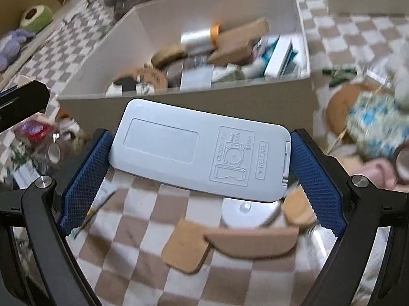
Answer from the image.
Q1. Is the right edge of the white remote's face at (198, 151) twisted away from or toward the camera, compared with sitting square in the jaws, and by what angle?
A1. 0°

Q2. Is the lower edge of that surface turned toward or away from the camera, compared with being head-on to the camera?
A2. Toward the camera

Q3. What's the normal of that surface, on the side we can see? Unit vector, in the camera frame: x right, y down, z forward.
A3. x=0.01, y=-0.24, z=-0.97

